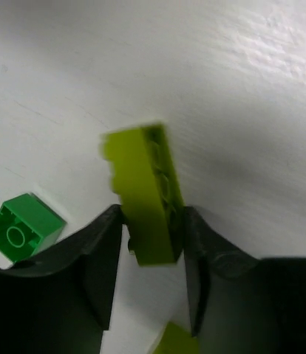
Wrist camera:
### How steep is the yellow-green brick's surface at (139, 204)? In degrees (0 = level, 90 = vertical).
9°

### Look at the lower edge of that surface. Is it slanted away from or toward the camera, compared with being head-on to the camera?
away

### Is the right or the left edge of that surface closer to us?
right

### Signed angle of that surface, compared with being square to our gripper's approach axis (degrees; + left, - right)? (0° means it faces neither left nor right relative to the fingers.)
9

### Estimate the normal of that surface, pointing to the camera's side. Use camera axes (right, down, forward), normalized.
(-0.16, 0.24, -0.96)

